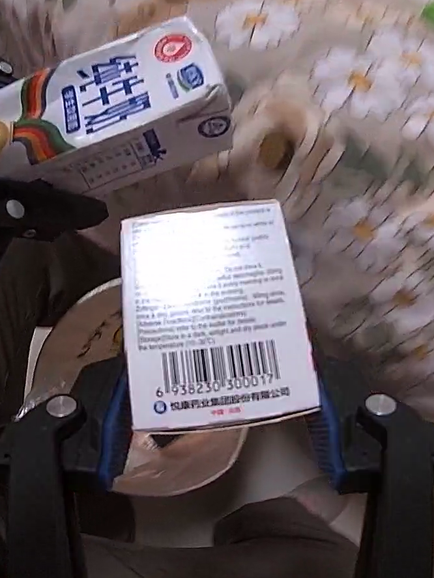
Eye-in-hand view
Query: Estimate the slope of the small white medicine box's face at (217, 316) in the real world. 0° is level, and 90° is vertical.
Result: 2°
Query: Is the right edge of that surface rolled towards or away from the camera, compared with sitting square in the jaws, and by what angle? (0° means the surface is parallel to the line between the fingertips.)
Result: 1° towards
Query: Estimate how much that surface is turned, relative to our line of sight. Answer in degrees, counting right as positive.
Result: -1
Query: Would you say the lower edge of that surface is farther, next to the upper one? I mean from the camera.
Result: No
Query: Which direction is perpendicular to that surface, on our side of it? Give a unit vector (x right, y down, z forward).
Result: [-0.02, -0.31, -0.95]
